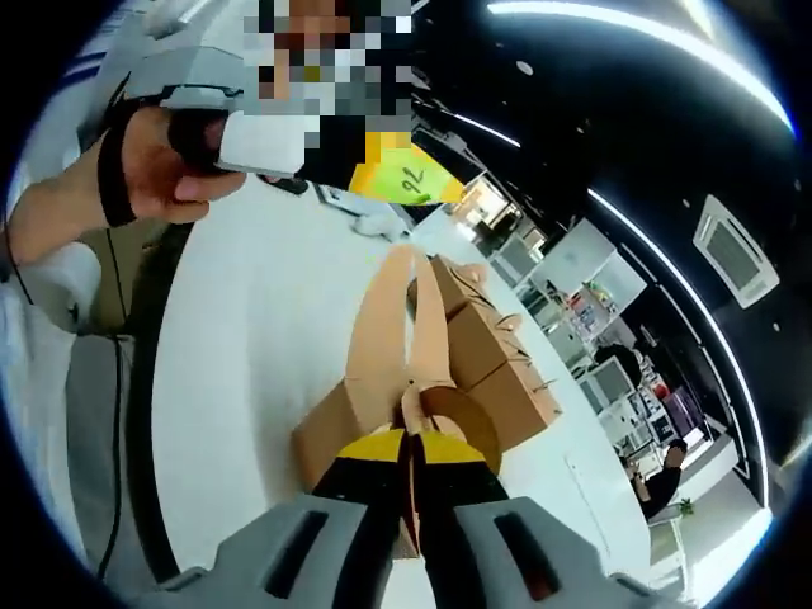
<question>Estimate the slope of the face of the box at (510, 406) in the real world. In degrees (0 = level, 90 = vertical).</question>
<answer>90°</answer>
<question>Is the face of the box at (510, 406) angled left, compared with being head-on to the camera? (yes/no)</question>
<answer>yes</answer>
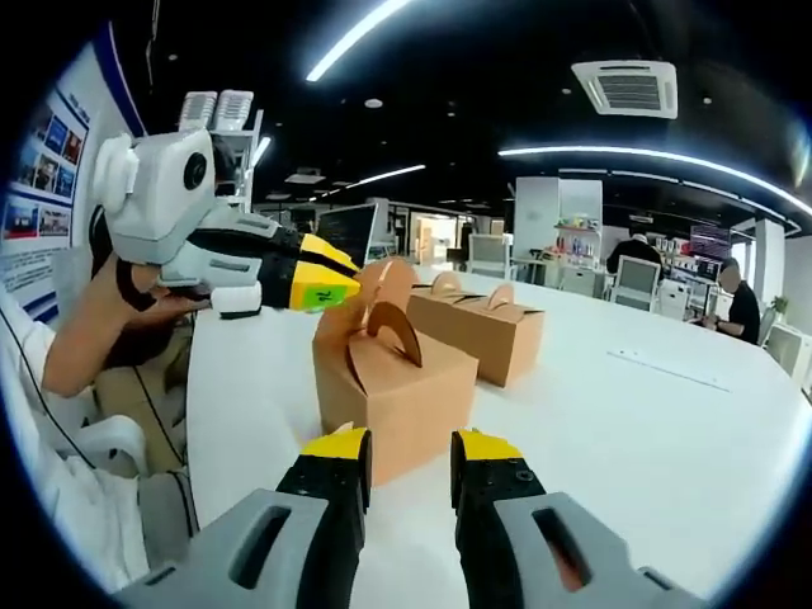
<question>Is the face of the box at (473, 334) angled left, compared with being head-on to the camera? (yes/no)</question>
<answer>yes</answer>
